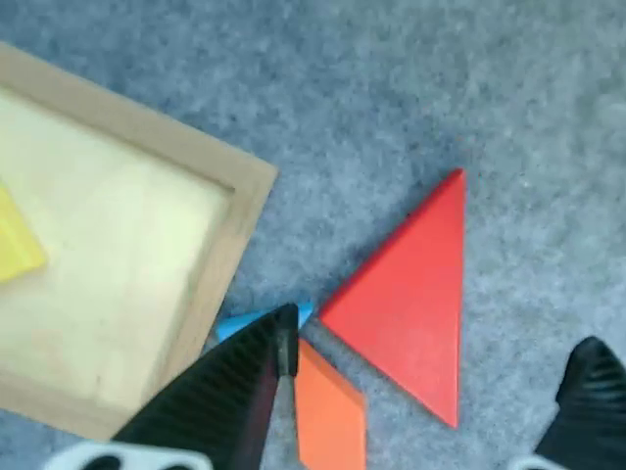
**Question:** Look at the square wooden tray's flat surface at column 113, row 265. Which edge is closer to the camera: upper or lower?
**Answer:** the upper edge

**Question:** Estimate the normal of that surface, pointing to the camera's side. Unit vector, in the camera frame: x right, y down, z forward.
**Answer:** [-0.05, 0.29, -0.96]

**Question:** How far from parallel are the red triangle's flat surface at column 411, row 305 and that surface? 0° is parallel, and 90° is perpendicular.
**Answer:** 2 degrees

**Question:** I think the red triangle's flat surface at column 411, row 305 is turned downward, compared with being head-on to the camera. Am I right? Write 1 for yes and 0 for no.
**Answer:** 1

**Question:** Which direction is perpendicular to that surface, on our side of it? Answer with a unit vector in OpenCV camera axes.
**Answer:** [-0.02, 0.29, -0.96]

